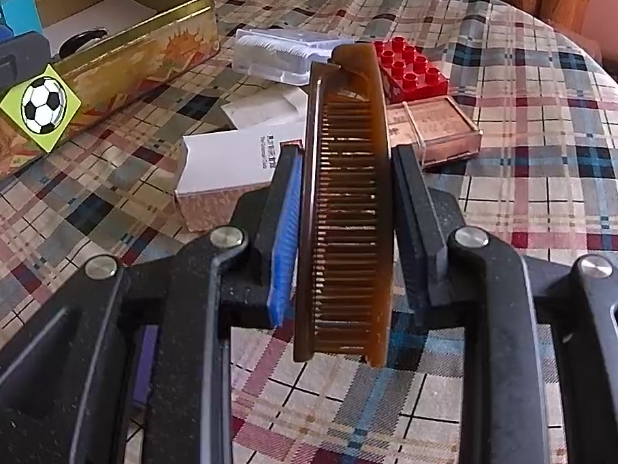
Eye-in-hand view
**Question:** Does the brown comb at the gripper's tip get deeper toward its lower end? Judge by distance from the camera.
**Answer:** No.

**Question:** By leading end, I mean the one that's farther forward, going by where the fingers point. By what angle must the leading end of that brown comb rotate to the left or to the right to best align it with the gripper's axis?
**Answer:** 0°.

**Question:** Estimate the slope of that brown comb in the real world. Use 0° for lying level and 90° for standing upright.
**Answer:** 15°.

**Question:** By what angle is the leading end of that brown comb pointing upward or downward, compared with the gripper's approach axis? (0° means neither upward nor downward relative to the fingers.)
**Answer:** Upward by 29°.

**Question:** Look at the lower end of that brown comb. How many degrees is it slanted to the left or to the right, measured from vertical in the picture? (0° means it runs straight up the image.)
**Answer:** 0°.

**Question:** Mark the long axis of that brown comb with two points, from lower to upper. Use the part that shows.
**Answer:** (x=343, y=366) and (x=345, y=44)

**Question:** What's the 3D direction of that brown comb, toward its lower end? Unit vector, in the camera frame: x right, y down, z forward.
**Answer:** (-0.05, 0.93, -0.36)

